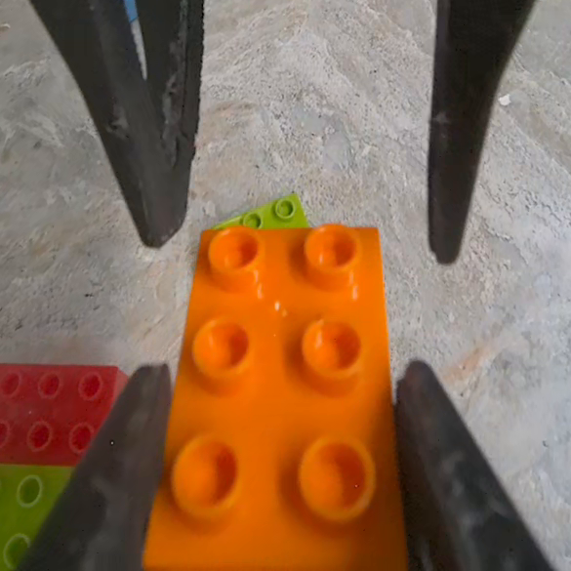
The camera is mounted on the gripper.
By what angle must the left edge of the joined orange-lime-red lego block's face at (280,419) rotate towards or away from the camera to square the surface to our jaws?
turn it away from the camera by 1°

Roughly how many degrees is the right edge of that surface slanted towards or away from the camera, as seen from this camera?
away by 1°

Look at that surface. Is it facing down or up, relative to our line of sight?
up

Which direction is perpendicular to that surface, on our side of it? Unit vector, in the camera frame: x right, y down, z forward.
x=0.01, y=-0.46, z=-0.89

